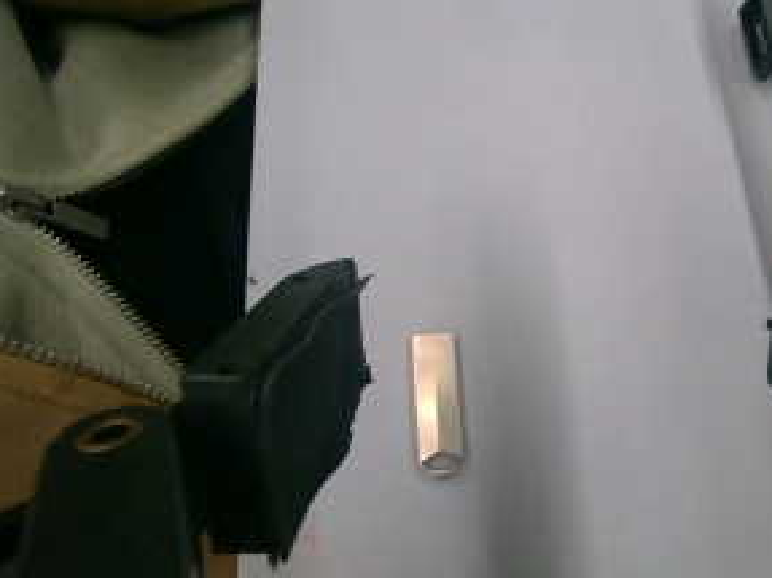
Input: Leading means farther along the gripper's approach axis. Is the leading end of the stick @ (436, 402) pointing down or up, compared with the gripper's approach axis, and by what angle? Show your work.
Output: Ends: upper (431, 333); lower (441, 475)
Axis, lower to upper (right, down, forward): [-0.04, -0.96, 0.29]
Fingers: [0.20, -0.36, 0.91]
Result: 53 deg up
